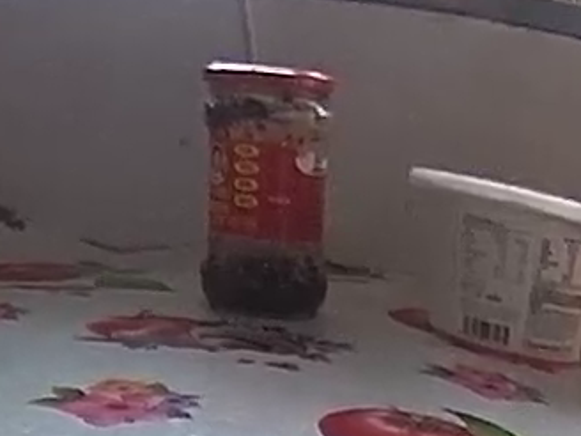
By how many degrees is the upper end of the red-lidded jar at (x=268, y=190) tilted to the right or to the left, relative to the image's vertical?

2 degrees right

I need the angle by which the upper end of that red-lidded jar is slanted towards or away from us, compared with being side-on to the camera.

6 degrees towards

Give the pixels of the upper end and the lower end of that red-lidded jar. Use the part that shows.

(x=271, y=65) and (x=263, y=316)

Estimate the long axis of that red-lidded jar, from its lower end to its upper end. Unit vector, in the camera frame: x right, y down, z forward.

[0.08, -0.99, -0.13]

